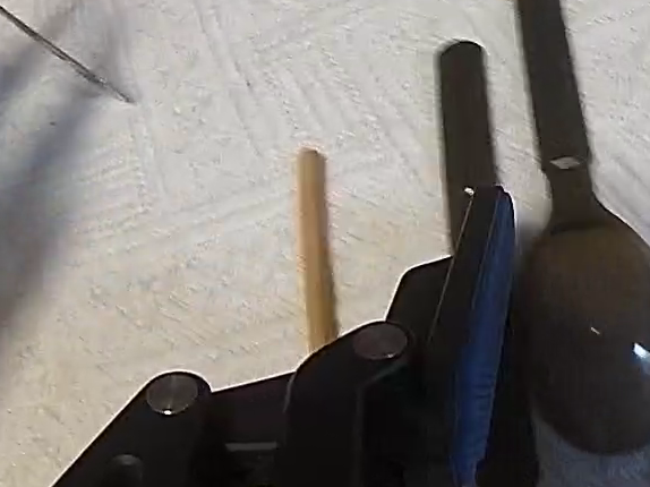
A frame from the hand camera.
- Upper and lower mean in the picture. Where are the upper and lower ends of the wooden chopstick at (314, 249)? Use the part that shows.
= (310, 147) and (322, 351)
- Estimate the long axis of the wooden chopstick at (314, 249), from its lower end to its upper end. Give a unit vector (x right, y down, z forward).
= x=-0.04, y=-0.94, z=0.33
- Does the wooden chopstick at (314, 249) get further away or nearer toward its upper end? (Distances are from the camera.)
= further away
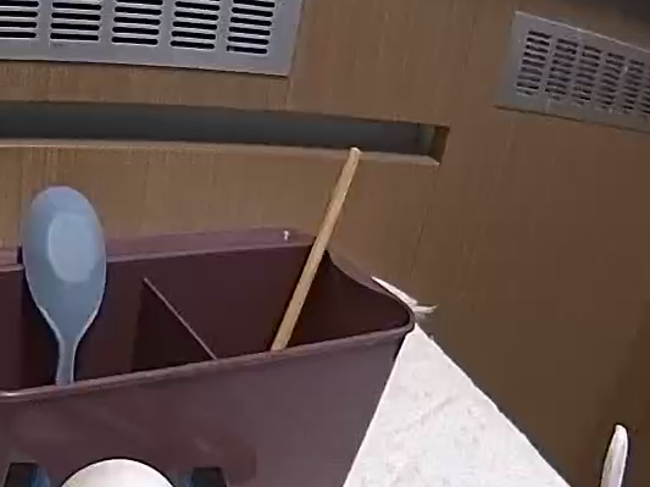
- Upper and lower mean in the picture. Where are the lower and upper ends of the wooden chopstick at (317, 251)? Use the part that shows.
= (275, 353) and (357, 148)
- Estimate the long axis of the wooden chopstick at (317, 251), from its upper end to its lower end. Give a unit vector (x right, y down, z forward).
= x=-0.35, y=0.85, z=-0.39
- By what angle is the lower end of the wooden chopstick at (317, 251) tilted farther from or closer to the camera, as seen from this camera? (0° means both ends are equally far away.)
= closer by 23 degrees
